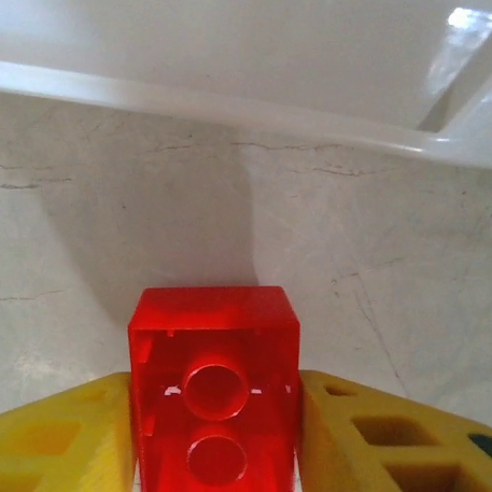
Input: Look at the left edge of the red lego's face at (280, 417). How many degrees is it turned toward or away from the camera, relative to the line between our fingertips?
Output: 1 degree toward the camera.
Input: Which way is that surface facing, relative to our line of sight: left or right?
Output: Right.
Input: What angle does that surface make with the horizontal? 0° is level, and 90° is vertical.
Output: 6 degrees.
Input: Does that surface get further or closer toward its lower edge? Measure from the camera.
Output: Further.
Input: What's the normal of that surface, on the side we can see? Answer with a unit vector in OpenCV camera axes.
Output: [0.09, 0.15, -0.98]
